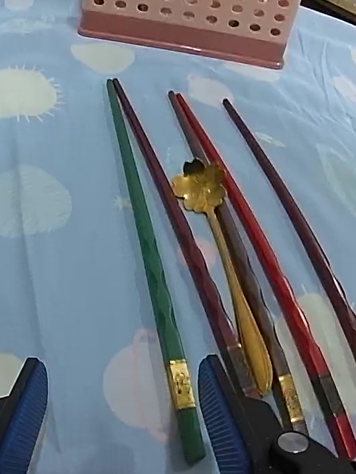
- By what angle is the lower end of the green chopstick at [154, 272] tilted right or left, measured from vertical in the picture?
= 13° right
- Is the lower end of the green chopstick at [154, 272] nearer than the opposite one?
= yes
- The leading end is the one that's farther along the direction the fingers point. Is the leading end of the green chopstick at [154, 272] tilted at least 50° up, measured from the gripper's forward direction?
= no
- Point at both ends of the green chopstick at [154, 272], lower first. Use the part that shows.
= [196, 463] and [107, 81]
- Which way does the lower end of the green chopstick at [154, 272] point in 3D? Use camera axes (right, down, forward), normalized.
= x=0.23, y=0.78, z=-0.58
